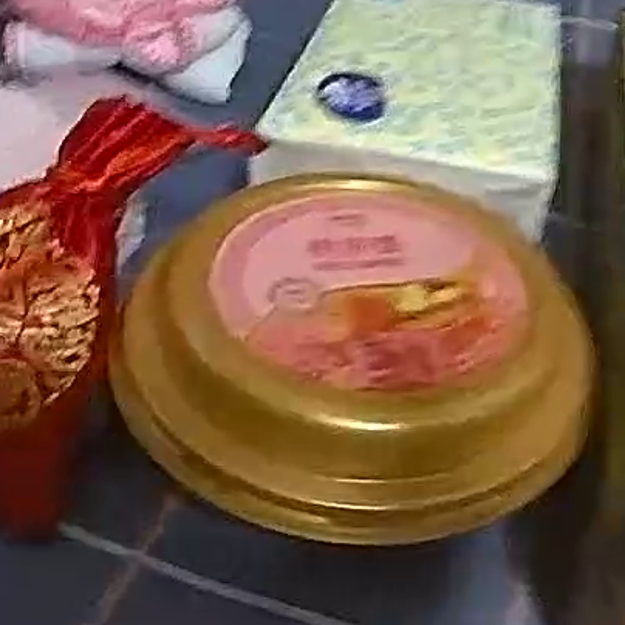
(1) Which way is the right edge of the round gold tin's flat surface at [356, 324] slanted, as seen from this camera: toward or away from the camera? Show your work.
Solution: Normal (right, down, forward): [0.09, -0.73, -0.68]
Result: away
